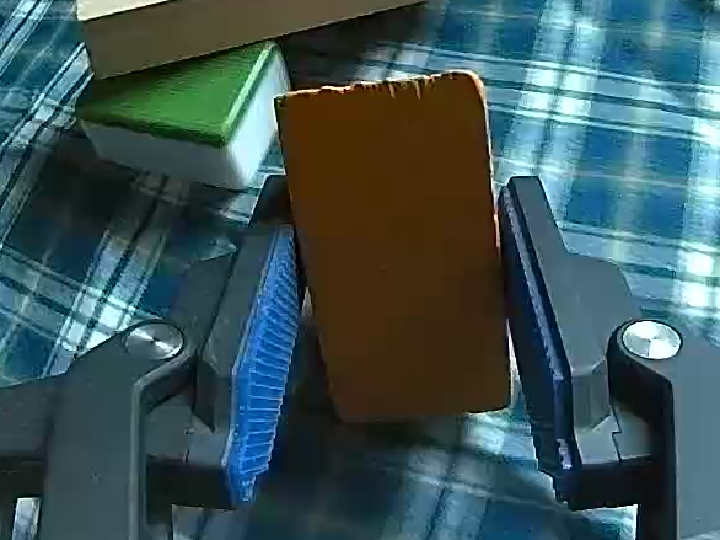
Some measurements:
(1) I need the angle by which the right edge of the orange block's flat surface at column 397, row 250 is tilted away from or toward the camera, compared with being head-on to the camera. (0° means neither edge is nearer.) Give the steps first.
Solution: Normal (right, down, forward): x=-0.08, y=0.42, z=-0.90
Result: 2° toward the camera
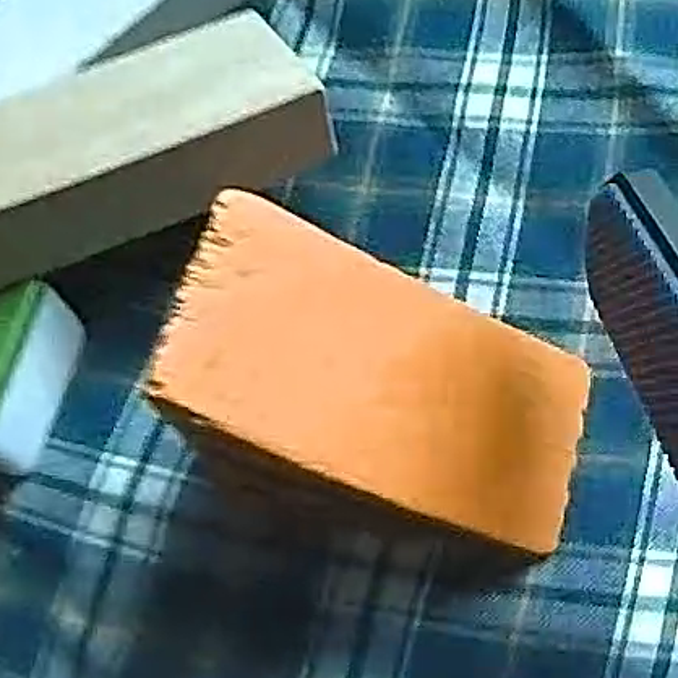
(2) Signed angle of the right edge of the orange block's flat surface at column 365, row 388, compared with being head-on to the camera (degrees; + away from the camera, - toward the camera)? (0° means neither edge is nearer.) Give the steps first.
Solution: Normal (right, down, forward): x=0.43, y=-0.20, z=-0.88
Result: 28
